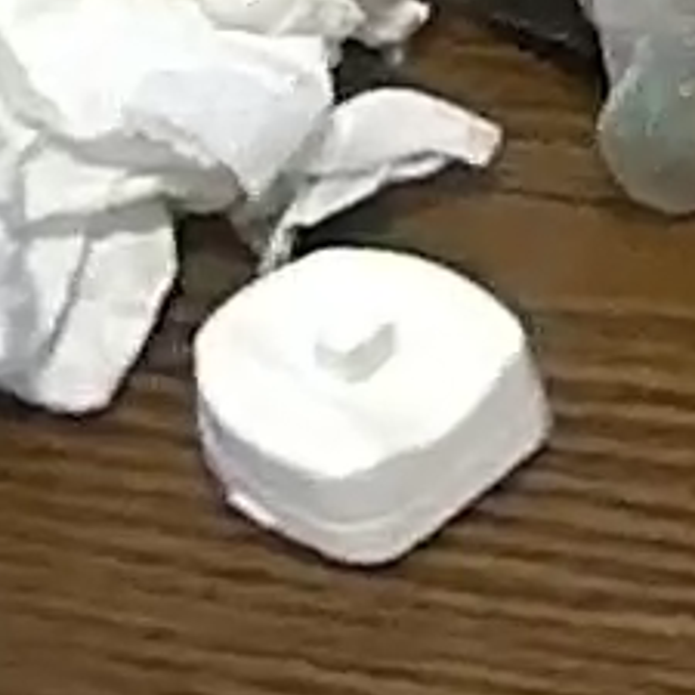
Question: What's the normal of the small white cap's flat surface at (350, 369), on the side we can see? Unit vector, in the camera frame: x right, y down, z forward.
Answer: (-0.04, -0.71, -0.70)

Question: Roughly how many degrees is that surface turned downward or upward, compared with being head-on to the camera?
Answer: upward by 45°

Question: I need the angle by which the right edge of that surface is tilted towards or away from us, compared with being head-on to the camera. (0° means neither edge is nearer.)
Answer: towards us by 3°

